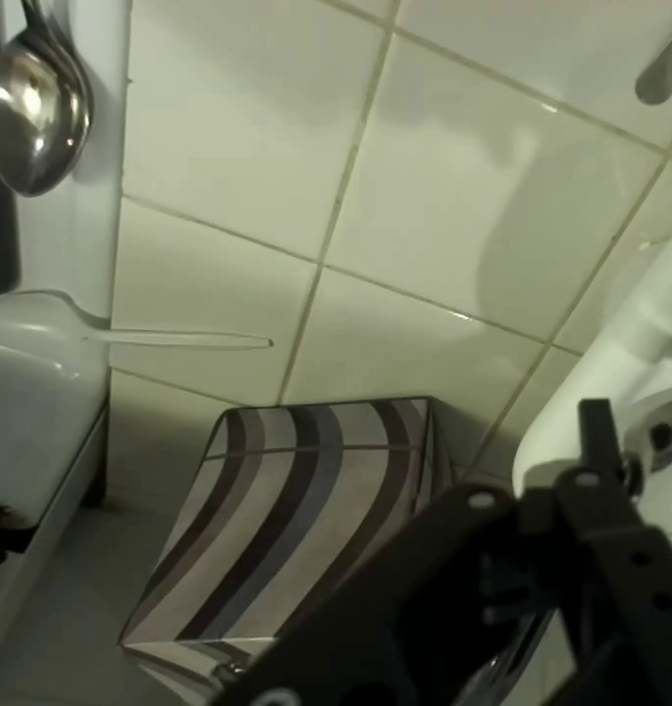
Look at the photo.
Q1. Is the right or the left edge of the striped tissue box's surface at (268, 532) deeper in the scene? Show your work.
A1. Normal (right, down, forward): [-0.32, -0.70, -0.64]
Result: The left edge

